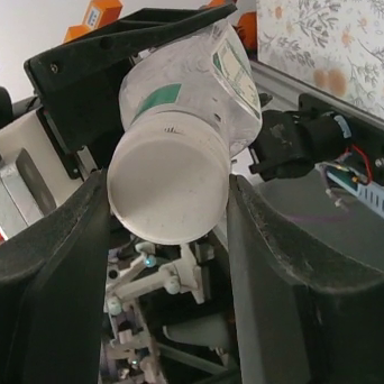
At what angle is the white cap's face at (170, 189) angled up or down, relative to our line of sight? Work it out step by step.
Normal (right, down, forward): (-0.06, 0.42, -0.91)
Result: down by 24°
